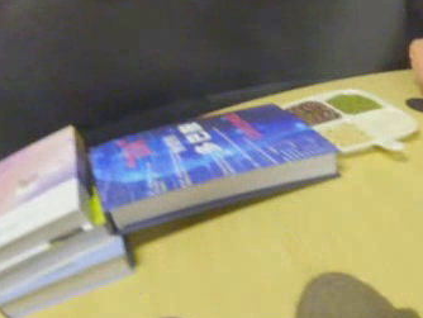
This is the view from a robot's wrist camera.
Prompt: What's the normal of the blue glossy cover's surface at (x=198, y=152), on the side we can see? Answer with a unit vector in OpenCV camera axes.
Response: [-0.18, -0.86, -0.48]

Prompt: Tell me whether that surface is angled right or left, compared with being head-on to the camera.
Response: left

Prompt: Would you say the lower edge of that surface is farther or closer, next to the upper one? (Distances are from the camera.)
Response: closer

